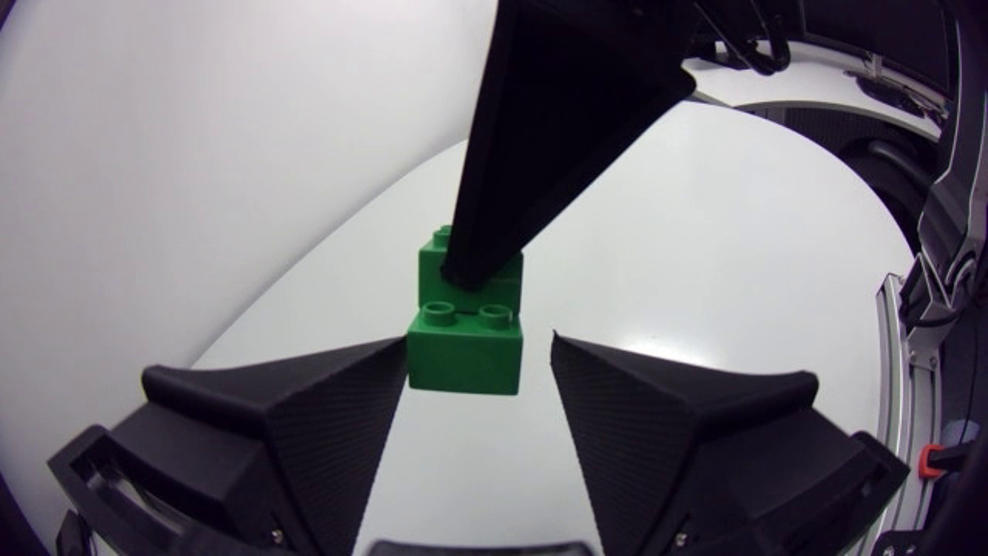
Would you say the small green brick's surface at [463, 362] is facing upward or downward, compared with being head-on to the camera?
Downward

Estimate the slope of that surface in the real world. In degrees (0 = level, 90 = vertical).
64 deg

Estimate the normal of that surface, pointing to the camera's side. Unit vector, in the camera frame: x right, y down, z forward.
[-0.03, 0.30, -0.95]

